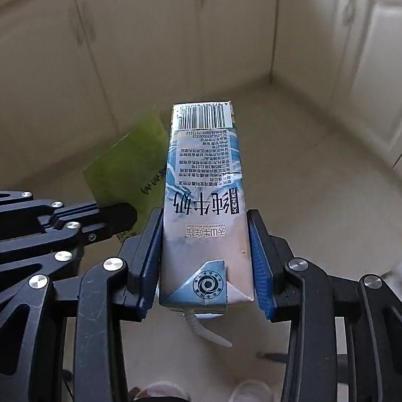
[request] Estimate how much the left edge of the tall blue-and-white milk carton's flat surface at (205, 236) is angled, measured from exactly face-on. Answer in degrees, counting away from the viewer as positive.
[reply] 4
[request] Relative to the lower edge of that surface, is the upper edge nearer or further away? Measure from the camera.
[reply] Further away
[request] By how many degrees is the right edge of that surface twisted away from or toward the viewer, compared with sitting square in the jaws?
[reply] 5° toward the viewer
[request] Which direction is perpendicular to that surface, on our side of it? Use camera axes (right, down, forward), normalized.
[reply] (-0.08, -0.46, -0.88)
